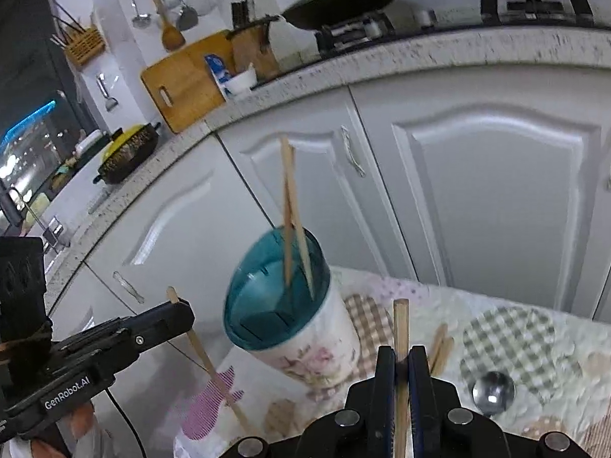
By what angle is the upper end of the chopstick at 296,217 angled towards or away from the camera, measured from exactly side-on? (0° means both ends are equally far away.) towards by 11°
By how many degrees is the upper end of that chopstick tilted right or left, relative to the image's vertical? left by 11°
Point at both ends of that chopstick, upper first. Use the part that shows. 283,136 and 314,298
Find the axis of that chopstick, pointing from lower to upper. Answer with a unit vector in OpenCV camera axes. x=-0.19, y=-0.96, z=-0.22
